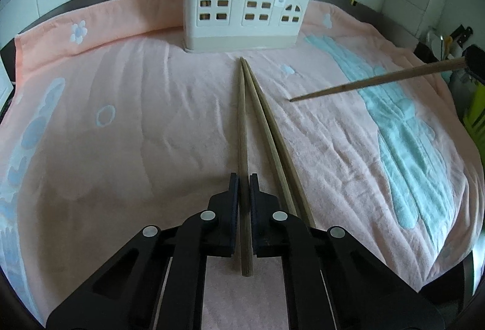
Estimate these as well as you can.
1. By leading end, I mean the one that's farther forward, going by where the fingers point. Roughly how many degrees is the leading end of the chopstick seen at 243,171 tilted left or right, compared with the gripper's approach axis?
2 degrees left
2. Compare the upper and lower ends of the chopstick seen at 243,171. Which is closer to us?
the lower end
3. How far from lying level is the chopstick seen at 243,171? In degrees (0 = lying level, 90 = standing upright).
0 degrees
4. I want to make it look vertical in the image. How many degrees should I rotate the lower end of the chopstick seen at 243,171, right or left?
turn it 2 degrees left
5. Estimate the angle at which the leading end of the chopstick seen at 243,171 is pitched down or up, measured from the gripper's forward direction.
36 degrees up
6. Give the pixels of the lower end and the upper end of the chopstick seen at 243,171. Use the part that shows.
246,276 and 241,65
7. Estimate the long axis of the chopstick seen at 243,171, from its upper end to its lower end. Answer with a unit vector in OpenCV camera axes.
(0.02, 0.88, -0.48)
